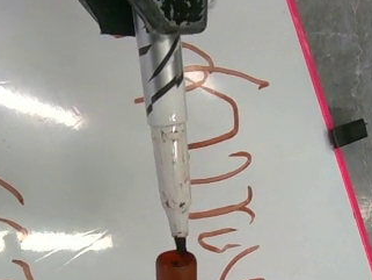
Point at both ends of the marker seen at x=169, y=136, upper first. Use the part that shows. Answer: x=156, y=12 and x=181, y=248
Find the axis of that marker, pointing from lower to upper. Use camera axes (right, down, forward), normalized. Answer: x=-0.09, y=-0.96, z=-0.26
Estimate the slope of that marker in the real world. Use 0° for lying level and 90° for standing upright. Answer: 9°.
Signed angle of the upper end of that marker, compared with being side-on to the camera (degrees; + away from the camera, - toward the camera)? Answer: -15
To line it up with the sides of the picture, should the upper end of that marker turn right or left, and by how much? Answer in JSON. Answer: {"turn": "right", "degrees": 6}
